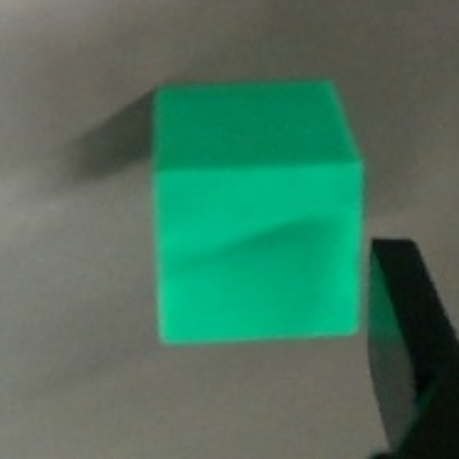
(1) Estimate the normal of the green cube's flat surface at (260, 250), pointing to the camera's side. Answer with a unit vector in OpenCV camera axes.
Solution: x=0.01, y=0.42, z=-0.91
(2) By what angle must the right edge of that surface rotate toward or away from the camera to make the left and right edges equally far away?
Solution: turn it toward the camera by 3 deg
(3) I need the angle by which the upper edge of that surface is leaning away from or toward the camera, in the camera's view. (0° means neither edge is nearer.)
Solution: toward the camera by 26 deg
